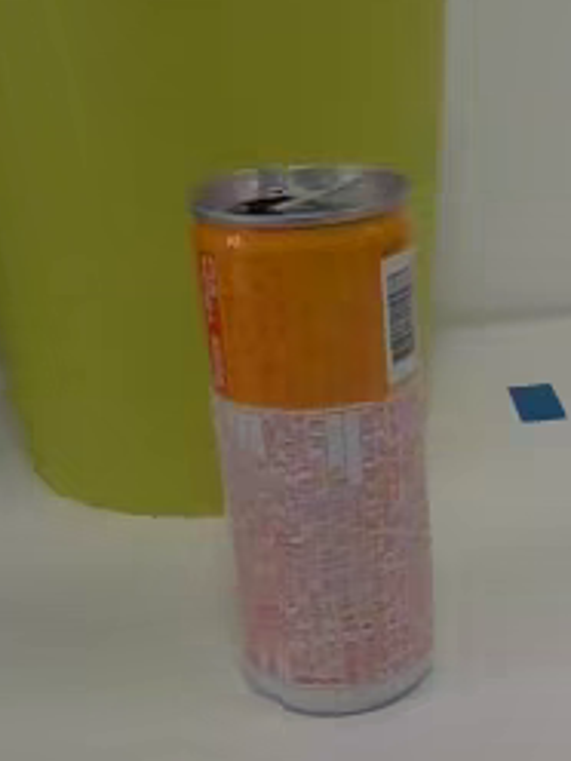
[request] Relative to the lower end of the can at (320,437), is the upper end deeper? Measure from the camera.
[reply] No.
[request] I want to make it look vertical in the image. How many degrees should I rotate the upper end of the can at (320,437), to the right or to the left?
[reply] Turn it to the right by 4 degrees.
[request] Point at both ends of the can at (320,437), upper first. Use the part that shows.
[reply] (300,165) and (342,714)
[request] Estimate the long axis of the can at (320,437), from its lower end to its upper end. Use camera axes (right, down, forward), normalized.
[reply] [-0.08, -0.92, -0.38]
